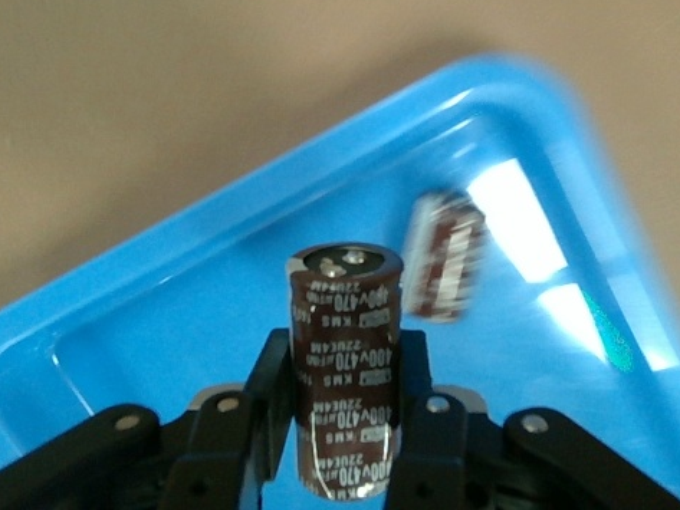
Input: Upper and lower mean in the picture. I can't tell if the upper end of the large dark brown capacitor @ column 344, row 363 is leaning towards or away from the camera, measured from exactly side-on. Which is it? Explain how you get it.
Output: Ends: upper column 343, row 243; lower column 345, row 499
Axis, lower to upper (right, down, forward): x=-0.01, y=-0.96, z=-0.28
Result: towards
